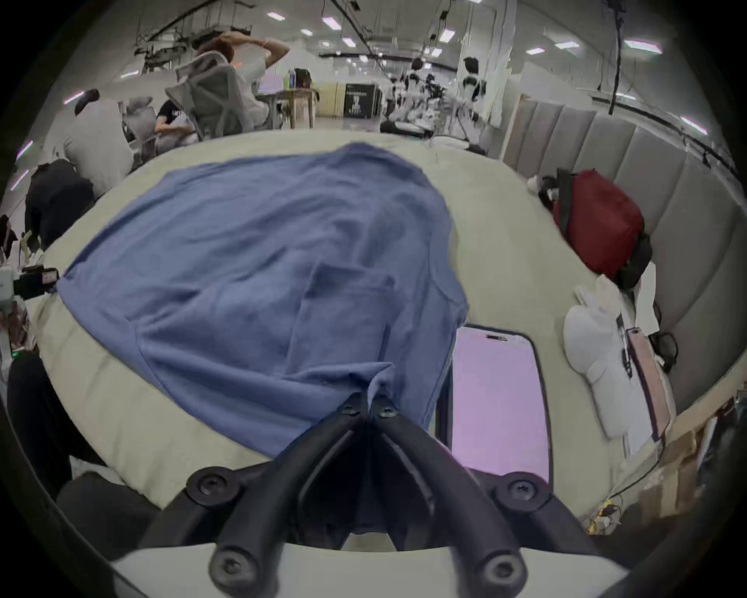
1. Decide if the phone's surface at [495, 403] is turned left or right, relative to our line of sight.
Right.
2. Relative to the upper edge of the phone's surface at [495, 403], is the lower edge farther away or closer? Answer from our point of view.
Closer.
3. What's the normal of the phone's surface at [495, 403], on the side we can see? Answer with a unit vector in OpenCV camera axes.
(0.10, -0.63, -0.77)
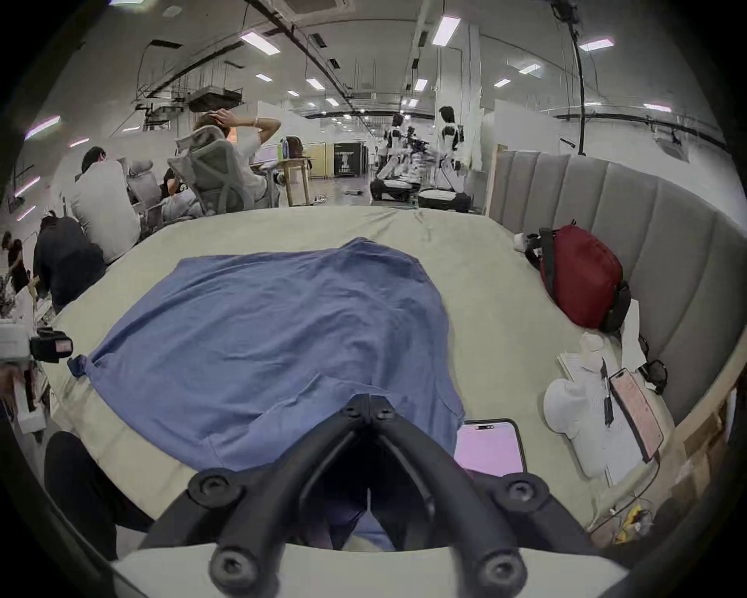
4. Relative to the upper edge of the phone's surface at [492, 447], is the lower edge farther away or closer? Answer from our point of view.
Closer.
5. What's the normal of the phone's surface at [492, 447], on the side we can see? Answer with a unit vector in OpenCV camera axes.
(0.01, -0.79, -0.61)
